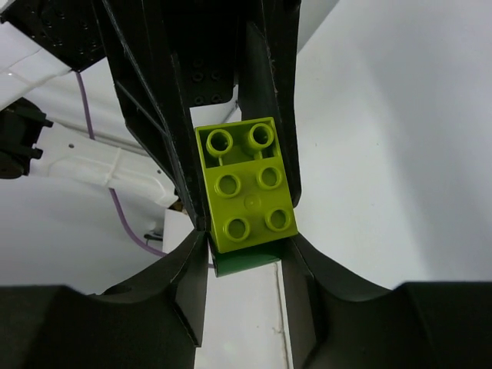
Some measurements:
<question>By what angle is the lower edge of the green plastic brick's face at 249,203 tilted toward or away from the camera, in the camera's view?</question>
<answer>1° toward</answer>
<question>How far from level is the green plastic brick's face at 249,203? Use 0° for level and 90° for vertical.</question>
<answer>71°</answer>
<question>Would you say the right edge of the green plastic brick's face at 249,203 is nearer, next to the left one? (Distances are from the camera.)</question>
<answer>no</answer>
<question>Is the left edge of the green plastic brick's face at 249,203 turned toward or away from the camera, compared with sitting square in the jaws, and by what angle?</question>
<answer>10° toward</answer>
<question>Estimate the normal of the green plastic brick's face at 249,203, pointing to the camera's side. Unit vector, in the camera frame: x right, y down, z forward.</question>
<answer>(0.16, -0.08, -0.98)</answer>
